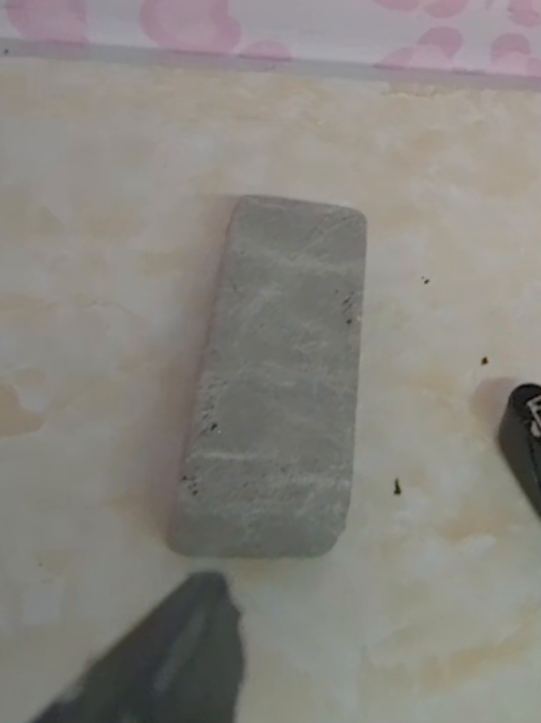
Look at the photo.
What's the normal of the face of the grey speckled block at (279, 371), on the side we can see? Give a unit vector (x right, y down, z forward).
(0.11, -0.58, -0.81)

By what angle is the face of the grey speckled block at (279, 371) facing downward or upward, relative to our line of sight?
Up by 35 degrees.

